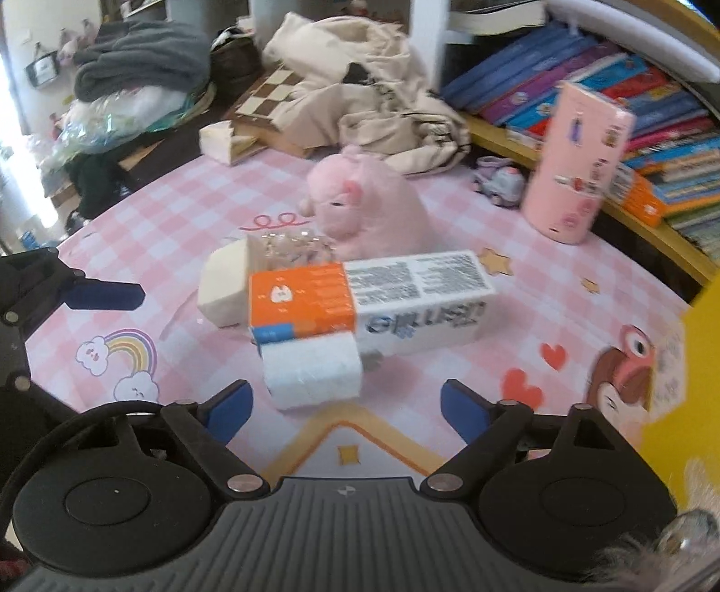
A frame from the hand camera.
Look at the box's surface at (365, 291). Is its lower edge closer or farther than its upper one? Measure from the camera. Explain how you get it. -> Normal (right, down, forward): [0.06, -0.61, -0.79]
Result: Closer.
